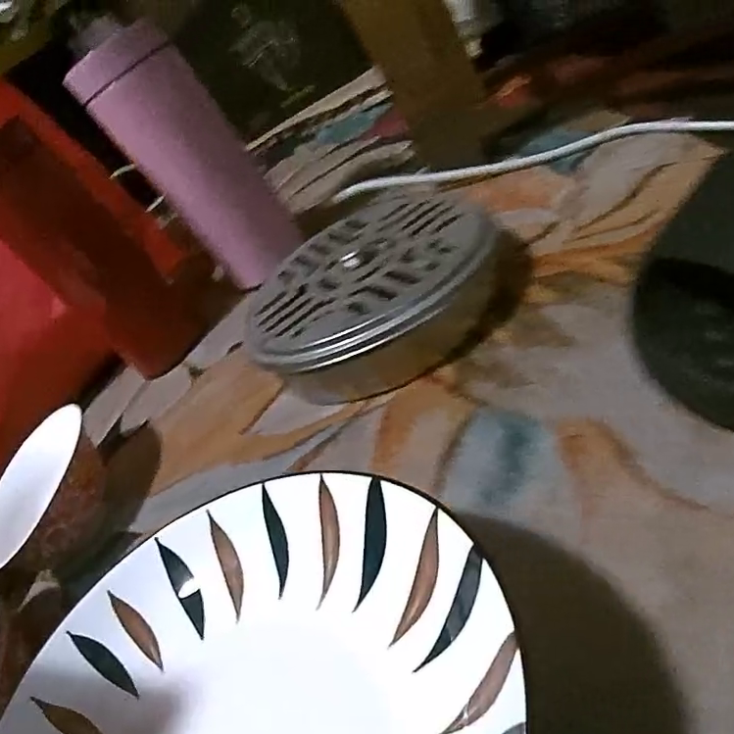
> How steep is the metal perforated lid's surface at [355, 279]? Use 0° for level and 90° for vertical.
2°
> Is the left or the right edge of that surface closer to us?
The right edge
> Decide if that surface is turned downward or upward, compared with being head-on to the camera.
Upward
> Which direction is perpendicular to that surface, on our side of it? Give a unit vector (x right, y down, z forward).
[-0.46, -0.69, -0.56]
